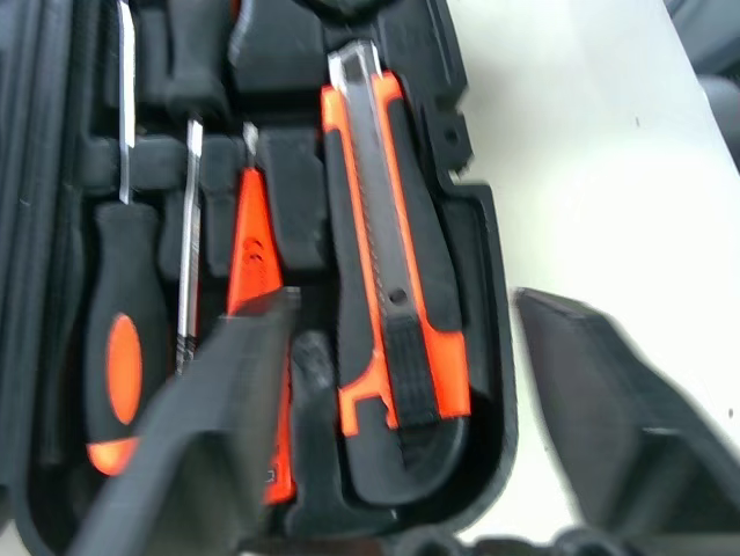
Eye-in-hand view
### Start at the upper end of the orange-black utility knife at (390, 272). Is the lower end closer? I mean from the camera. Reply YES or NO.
YES

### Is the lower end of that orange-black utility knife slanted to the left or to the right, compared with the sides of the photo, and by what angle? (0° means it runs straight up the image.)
8° to the right

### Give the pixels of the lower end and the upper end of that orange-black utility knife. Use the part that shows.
(421, 502) and (359, 41)

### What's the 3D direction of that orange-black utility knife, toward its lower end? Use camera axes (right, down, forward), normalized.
(0.11, 0.94, -0.31)

